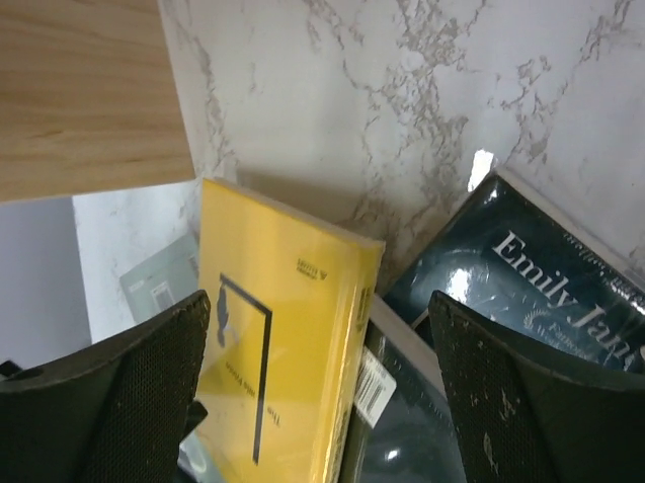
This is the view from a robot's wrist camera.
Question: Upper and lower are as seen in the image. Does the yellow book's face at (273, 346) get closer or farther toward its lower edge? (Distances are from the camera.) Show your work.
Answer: Normal (right, down, forward): (-0.74, 0.11, -0.66)
Result: farther

